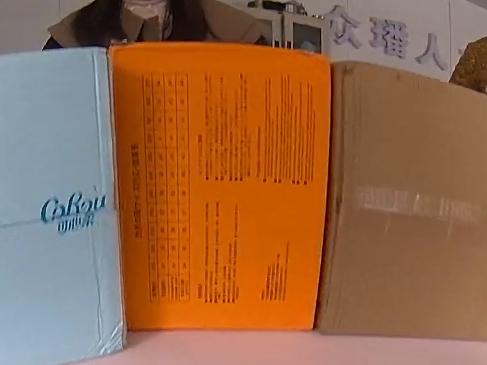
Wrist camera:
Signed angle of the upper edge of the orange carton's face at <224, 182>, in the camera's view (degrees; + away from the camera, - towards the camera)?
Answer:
-7
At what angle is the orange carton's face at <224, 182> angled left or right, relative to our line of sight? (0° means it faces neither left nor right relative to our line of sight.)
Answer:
right by 6°
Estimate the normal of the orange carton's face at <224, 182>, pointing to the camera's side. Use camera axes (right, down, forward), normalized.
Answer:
(0.14, 0.13, -0.98)
